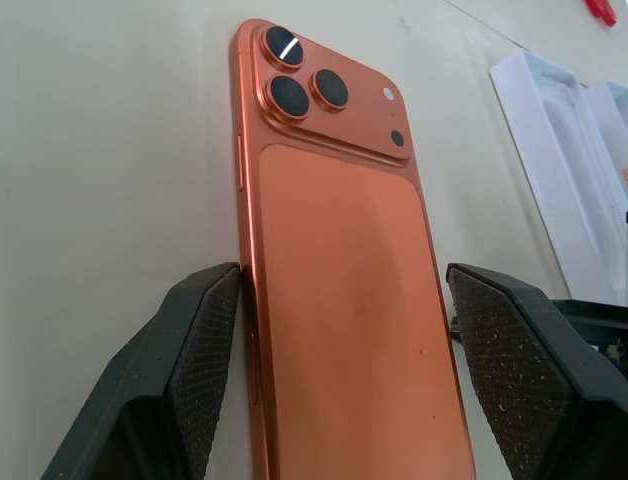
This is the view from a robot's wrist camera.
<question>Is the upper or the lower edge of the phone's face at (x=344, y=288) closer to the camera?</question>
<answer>lower</answer>
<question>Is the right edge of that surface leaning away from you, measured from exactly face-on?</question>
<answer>yes</answer>
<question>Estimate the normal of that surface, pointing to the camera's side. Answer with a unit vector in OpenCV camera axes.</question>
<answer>x=0.58, y=-0.26, z=-0.78</answer>
